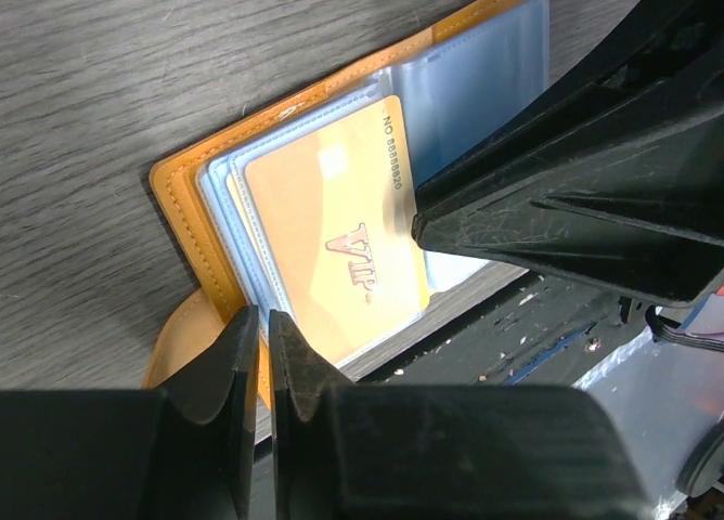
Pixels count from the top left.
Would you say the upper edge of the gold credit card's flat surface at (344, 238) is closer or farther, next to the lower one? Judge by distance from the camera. Closer
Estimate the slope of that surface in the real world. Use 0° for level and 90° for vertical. 2°
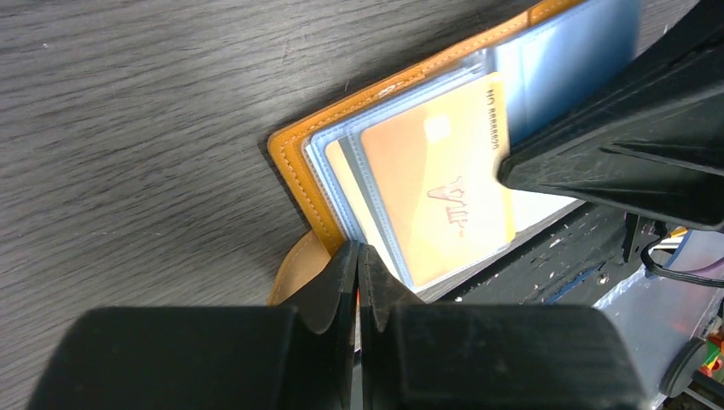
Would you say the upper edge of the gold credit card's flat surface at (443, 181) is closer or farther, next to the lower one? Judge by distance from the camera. Closer
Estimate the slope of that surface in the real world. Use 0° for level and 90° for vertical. 13°
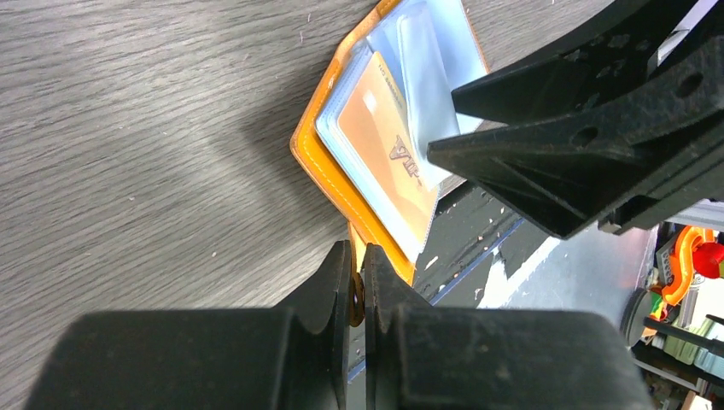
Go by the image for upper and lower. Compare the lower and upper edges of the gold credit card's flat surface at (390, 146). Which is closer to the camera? Lower
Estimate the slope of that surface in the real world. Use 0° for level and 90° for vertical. 21°
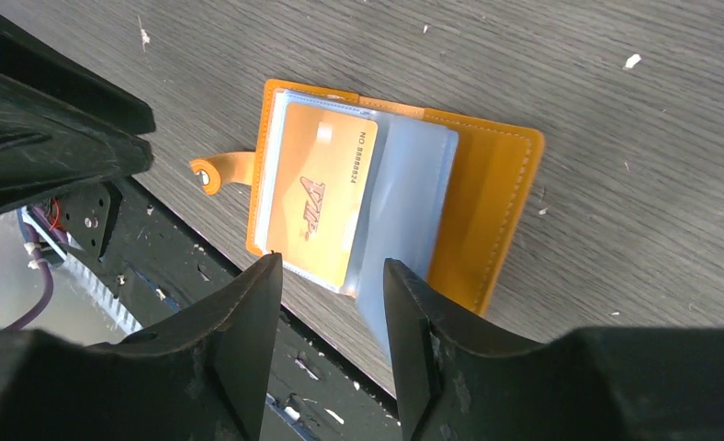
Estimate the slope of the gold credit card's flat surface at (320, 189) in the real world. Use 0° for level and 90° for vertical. 3°
